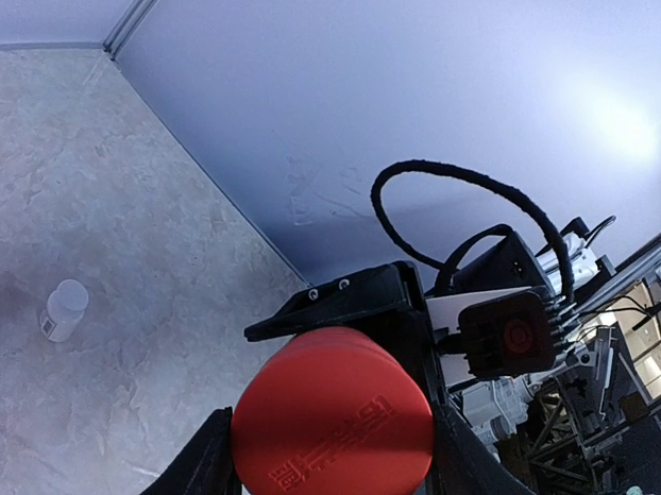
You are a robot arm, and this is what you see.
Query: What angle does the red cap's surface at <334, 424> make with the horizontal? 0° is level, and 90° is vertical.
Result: 60 degrees.
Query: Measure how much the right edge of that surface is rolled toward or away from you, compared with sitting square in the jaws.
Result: 0 degrees.
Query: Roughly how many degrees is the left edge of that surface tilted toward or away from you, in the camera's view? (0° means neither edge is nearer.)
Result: 0 degrees.
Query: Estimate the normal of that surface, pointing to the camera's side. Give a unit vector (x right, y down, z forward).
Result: [-0.01, -0.20, -0.98]
